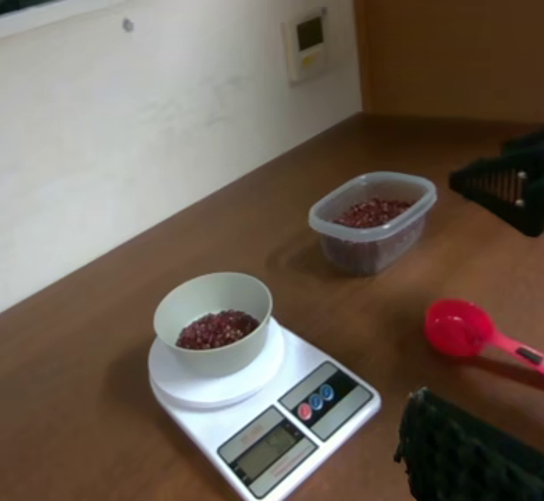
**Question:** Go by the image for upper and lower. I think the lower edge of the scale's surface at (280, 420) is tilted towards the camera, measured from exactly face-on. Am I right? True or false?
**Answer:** True.

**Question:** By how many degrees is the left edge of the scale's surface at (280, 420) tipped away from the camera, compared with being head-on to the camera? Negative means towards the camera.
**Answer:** 2

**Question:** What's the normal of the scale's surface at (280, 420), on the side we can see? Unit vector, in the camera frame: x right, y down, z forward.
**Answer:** x=-0.06, y=-0.79, z=-0.61

